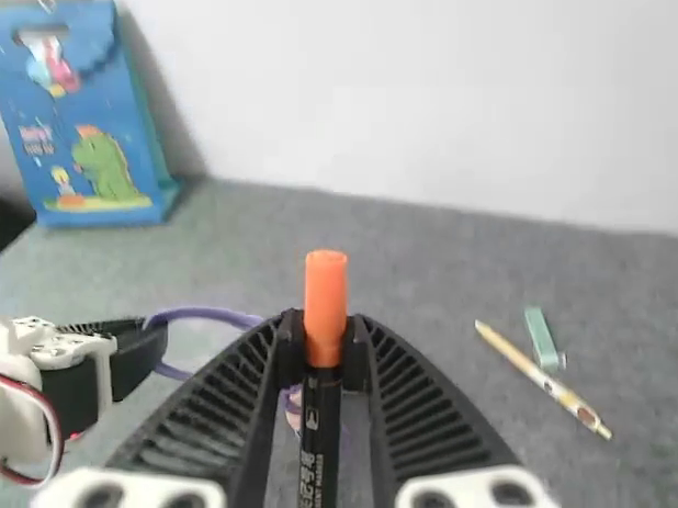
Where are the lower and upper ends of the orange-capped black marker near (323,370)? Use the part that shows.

(318,507) and (328,250)

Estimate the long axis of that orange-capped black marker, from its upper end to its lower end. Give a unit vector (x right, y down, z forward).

x=-0.04, y=0.99, z=0.12

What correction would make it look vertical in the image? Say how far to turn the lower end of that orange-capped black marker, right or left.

Turn it 2° right.

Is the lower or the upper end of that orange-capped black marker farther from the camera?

The lower end.

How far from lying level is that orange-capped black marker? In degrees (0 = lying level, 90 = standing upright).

50°.

